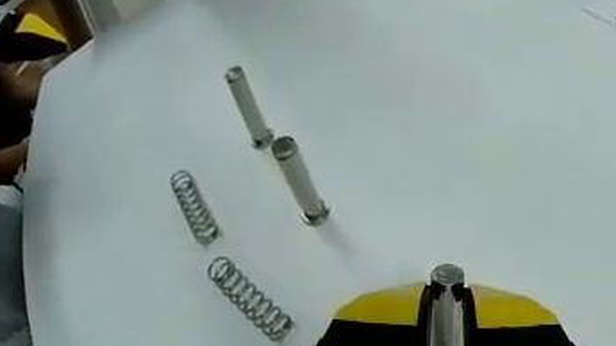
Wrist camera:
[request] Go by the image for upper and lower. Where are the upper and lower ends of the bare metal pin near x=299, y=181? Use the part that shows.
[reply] x=280, y=137 and x=321, y=223
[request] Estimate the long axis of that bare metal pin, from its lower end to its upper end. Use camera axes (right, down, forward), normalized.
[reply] x=-0.26, y=-0.59, z=-0.76
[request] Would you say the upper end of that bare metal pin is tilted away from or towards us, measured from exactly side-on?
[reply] Towards us
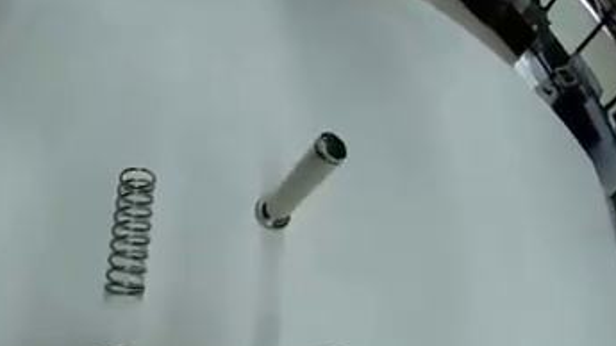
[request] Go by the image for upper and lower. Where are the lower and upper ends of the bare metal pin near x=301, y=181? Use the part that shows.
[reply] x=262, y=224 and x=340, y=138
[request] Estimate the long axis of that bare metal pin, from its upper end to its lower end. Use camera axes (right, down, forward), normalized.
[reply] x=-0.46, y=0.49, z=0.74
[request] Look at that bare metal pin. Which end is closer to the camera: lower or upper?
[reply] The upper end
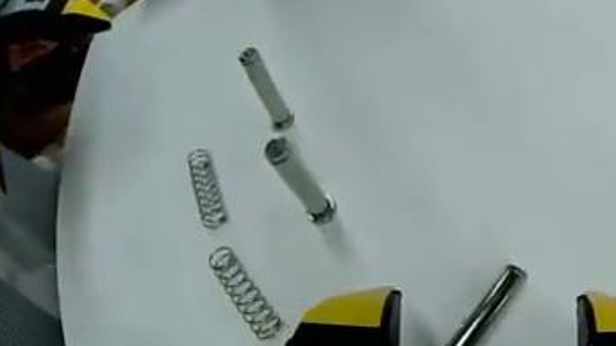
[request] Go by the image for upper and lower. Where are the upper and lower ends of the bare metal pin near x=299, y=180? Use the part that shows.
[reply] x=270, y=140 and x=330, y=219
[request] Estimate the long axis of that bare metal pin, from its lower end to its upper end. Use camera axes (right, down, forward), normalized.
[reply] x=-0.36, y=-0.50, z=-0.79
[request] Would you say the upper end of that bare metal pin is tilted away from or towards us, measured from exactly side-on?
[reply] Towards us
